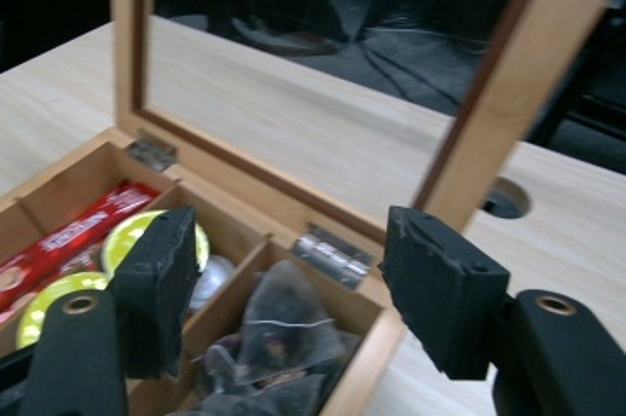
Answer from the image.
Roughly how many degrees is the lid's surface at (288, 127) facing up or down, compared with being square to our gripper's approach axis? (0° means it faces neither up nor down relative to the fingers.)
Down by 1 degree
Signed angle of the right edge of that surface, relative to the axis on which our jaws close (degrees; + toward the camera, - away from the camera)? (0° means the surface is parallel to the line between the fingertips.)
33
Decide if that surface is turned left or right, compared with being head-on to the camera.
Left
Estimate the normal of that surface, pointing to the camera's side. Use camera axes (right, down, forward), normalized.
[-0.42, 0.27, -0.87]
